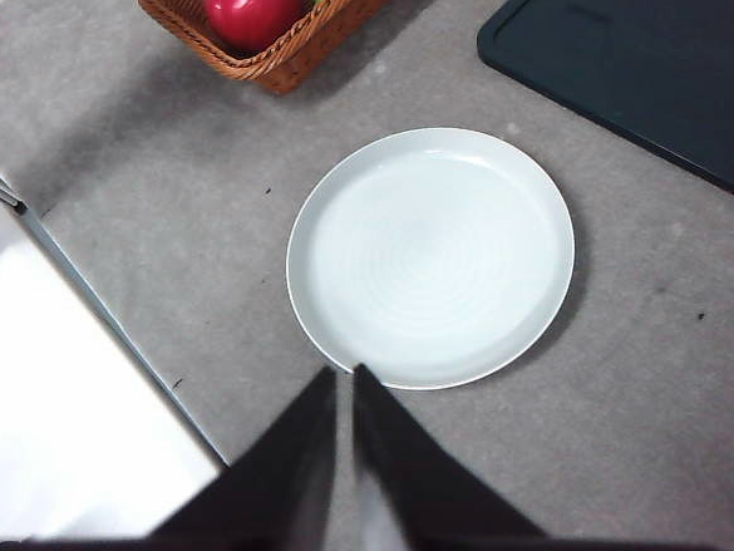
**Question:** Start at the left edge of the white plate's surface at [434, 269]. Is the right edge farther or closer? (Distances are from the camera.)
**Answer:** Closer.

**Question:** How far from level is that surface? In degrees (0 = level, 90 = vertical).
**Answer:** 0°.

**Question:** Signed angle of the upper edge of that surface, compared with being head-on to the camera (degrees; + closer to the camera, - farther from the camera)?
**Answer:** -22

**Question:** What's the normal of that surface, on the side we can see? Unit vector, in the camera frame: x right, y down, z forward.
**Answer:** (-0.25, -0.37, -0.90)

